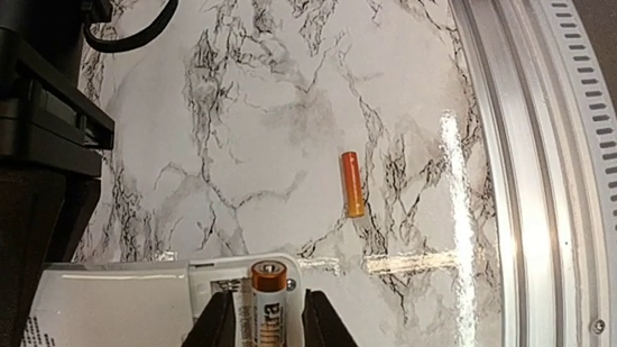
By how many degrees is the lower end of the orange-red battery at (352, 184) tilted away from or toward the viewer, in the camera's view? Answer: 11° toward.
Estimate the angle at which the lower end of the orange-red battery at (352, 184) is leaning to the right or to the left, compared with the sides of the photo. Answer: 7° right.
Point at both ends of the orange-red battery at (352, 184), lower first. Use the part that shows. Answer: (356, 217) and (348, 152)
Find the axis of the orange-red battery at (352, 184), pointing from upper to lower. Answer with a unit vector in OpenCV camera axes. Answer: [0.10, 0.97, -0.24]
